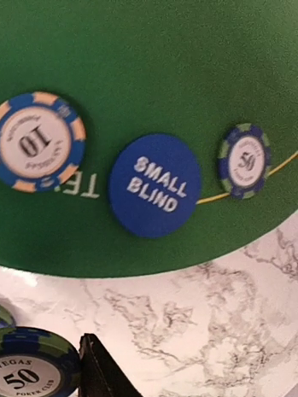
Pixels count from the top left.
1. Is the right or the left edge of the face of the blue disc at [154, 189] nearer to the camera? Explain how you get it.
Normal (right, down, forward): [0.40, 0.24, -0.88]
Result: the left edge
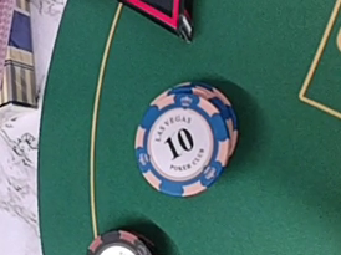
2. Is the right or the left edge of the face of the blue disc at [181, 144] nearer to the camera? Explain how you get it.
Normal (right, down, forward): [-0.45, -0.11, -0.89]
Result: the right edge
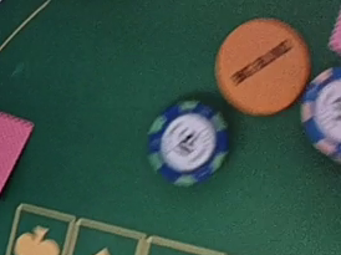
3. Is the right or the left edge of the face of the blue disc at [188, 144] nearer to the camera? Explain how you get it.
Normal (right, down, forward): [-0.32, -0.26, -0.91]
Result: the right edge
